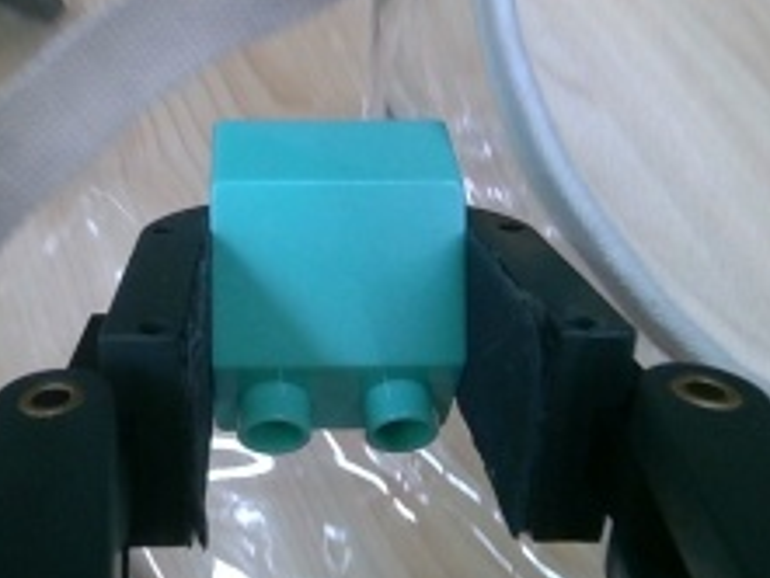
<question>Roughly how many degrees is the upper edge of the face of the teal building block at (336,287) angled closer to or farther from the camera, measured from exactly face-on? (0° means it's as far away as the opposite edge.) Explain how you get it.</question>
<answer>Normal (right, down, forward): x=0.16, y=0.05, z=-0.99
Result: Closer to the camera by 3 deg.</answer>
